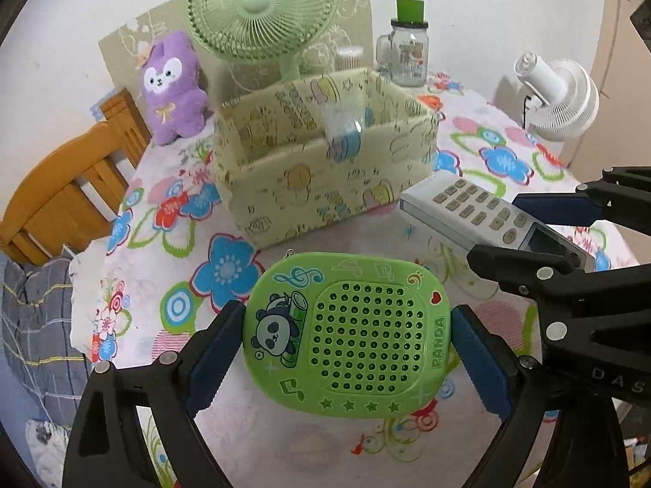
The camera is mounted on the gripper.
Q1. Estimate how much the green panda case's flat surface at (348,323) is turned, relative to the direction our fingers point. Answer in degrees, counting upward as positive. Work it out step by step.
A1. Normal (right, down, forward): [-0.04, -0.30, -0.95]
Fingers: [0.07, -0.31, 0.95]
Result: 36

